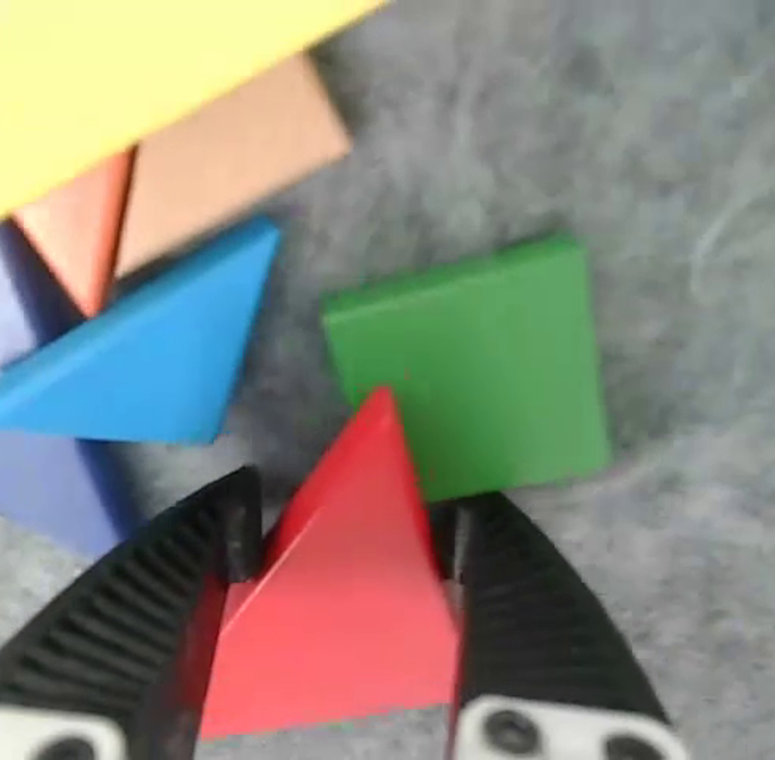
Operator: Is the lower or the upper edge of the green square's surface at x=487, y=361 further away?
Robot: lower
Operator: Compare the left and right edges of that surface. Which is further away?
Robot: right
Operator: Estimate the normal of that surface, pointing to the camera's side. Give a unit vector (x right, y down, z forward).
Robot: x=0.08, y=0.47, z=-0.88
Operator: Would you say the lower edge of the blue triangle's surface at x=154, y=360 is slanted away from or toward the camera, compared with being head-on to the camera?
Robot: away
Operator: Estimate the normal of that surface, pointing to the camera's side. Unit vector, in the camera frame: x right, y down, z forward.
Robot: x=0.29, y=0.42, z=-0.86
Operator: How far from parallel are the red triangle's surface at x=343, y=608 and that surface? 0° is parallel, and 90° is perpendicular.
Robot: 12°
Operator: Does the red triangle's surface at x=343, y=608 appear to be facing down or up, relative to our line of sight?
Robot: down
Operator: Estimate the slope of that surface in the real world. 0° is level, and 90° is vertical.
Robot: 3°
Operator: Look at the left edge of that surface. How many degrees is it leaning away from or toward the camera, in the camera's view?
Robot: toward by 3°
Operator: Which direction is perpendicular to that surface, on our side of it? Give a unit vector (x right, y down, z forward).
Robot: x=0.09, y=0.50, z=-0.86
